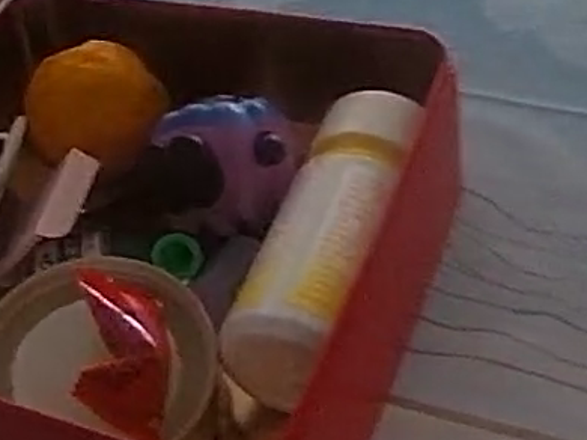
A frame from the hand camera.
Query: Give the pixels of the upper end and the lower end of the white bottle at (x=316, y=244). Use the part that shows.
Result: (x=383, y=88) and (x=247, y=397)
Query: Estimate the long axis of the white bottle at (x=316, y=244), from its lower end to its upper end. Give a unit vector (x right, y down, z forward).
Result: (0.33, -0.73, 0.60)
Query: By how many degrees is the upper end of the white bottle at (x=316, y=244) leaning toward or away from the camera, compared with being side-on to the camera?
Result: Away from the camera by 37 deg
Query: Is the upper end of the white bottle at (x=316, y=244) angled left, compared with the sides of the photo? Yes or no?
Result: No
